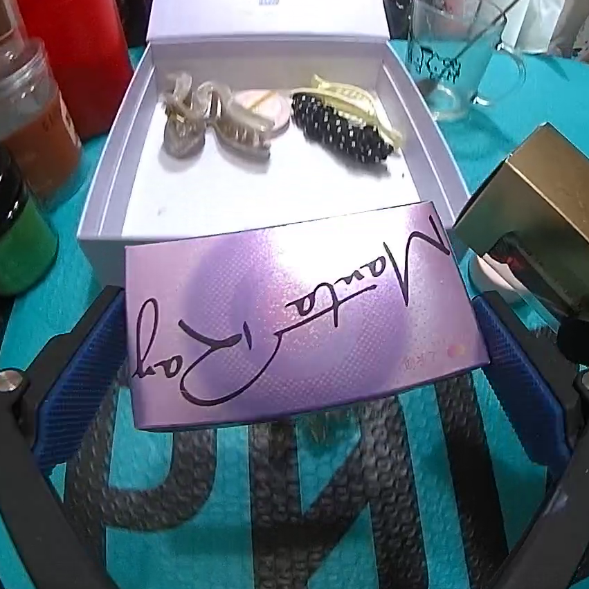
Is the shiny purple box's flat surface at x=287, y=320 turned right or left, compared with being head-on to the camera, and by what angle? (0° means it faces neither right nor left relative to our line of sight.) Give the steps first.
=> Normal (right, down, forward): x=0.01, y=-0.30, z=-0.95
Result: 0 degrees
